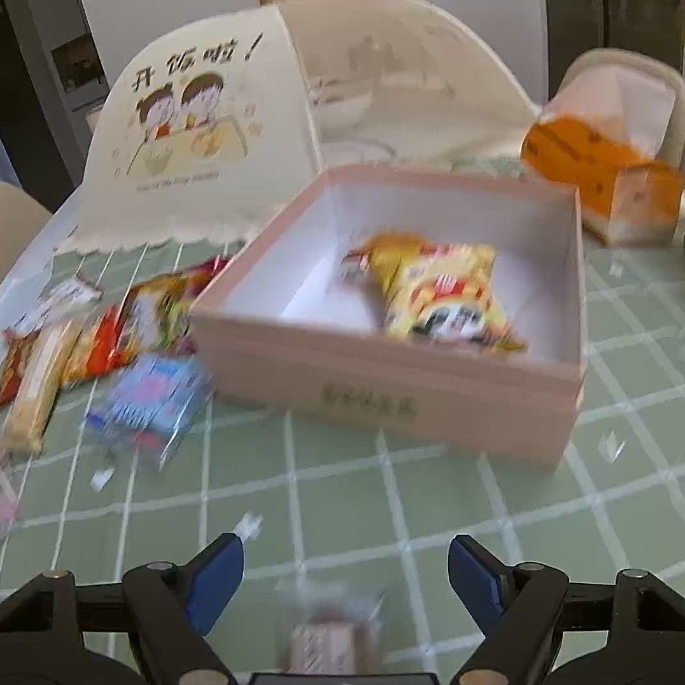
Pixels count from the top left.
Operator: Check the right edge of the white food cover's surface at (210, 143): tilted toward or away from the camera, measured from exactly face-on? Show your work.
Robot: Normal (right, down, forward): [-0.35, 0.11, -0.93]
Result: toward
